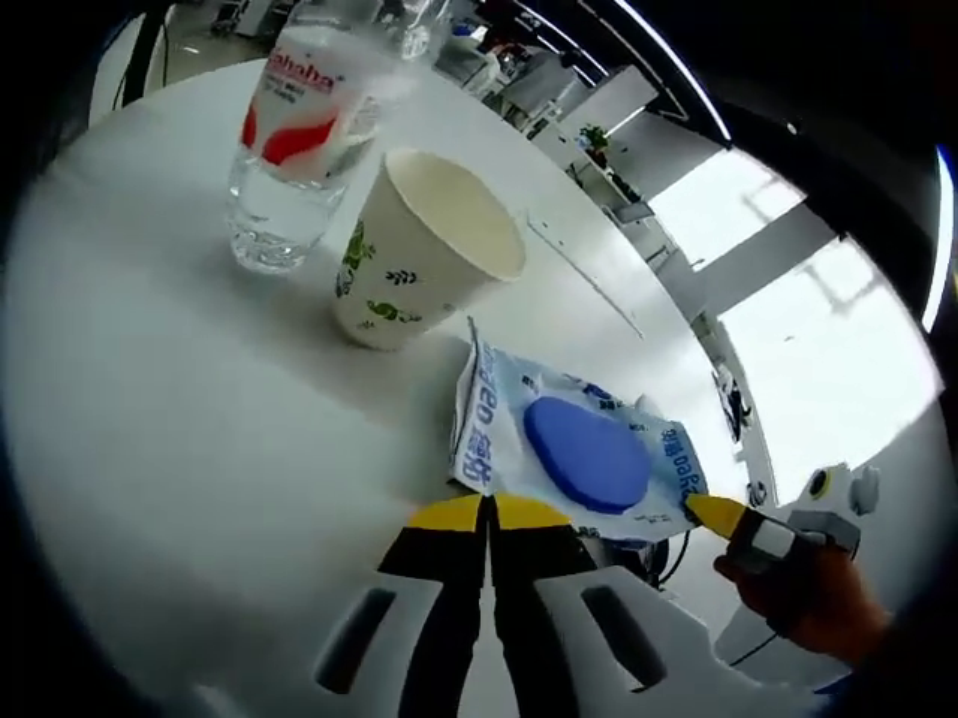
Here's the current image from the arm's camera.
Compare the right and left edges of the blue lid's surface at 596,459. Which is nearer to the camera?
left
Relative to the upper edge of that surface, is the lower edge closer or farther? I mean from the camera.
closer
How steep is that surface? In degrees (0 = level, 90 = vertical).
13°
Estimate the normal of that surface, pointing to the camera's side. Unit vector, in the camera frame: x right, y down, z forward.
[0.45, -0.59, -0.67]
